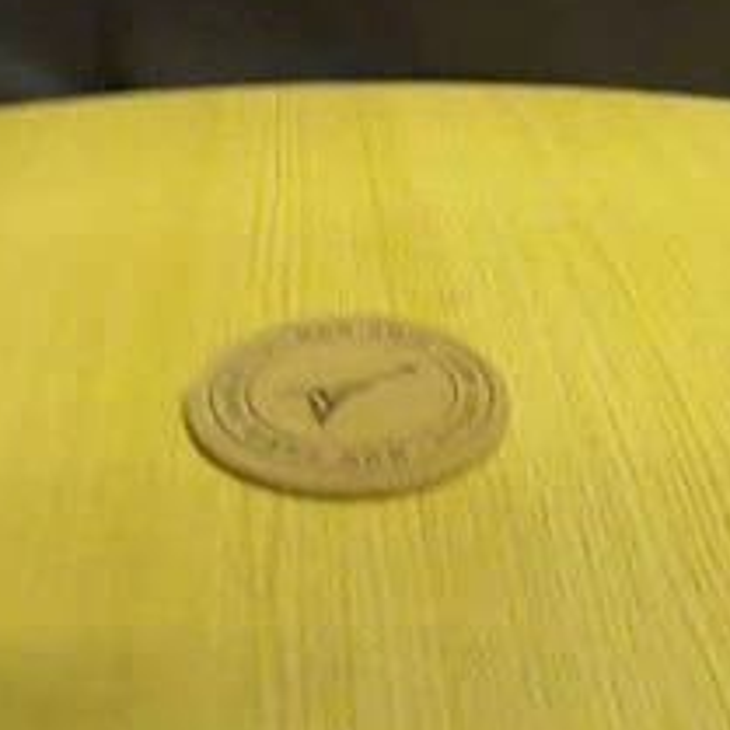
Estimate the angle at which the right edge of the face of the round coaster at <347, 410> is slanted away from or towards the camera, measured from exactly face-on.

away from the camera by 2 degrees

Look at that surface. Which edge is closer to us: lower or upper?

the lower edge

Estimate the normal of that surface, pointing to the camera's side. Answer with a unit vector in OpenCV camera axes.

(0.03, -0.84, -0.54)

